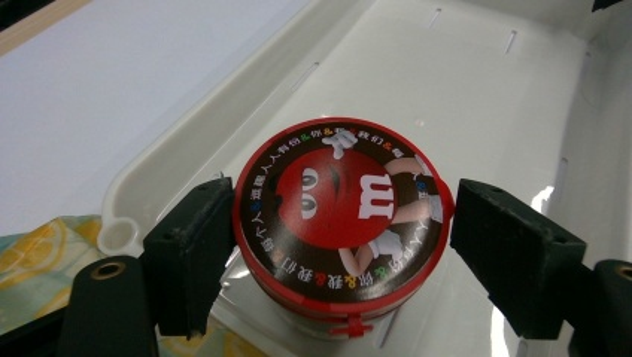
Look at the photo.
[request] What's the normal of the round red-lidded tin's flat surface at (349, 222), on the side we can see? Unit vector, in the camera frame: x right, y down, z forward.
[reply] (-0.01, -0.49, -0.87)
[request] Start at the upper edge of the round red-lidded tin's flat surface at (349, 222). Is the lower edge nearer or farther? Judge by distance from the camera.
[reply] Nearer.
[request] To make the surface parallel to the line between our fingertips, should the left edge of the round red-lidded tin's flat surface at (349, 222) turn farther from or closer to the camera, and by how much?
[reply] Turn it 1 degree closer to the camera.
